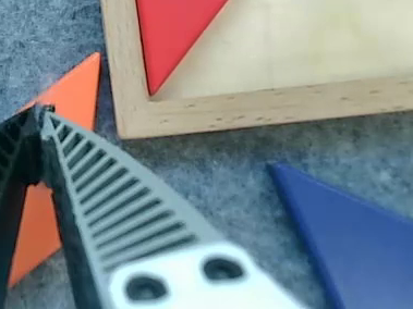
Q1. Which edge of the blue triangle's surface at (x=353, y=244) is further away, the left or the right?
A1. The right edge.

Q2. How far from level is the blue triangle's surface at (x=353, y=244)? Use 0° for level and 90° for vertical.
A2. 2 degrees.

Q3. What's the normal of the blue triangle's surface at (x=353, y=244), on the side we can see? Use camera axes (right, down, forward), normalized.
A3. (0.20, -0.01, -0.98)

